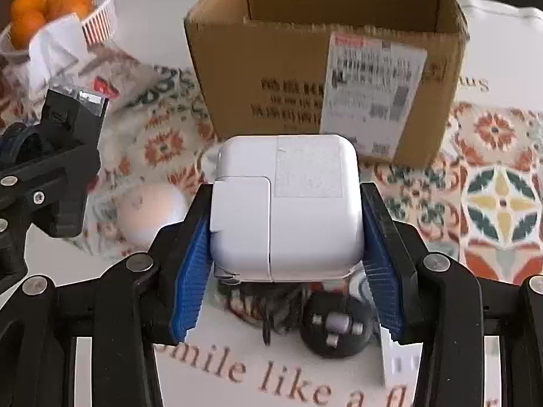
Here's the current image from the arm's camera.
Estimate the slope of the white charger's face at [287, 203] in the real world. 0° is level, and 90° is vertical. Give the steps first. Normal (right, down, forward): x=-0.07, y=-0.33, z=-0.94
Up: x=-0.13, y=-0.52, z=-0.84
Result: 13 degrees
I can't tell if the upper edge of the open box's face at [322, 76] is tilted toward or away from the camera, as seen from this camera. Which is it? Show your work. Normal (right, down, forward): x=-0.31, y=0.82, z=-0.48
Result: toward
